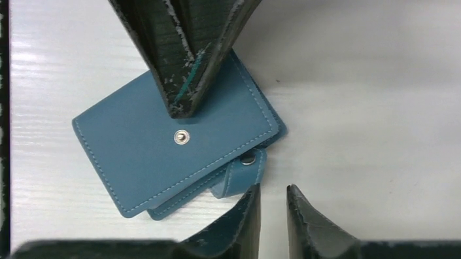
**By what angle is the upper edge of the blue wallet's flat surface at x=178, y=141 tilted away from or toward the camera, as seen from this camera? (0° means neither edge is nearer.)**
4 degrees away from the camera

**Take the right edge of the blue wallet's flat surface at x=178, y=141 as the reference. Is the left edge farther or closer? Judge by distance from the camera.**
Farther

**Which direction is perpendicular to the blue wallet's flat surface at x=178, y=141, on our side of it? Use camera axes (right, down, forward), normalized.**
[-0.16, -0.12, -0.98]

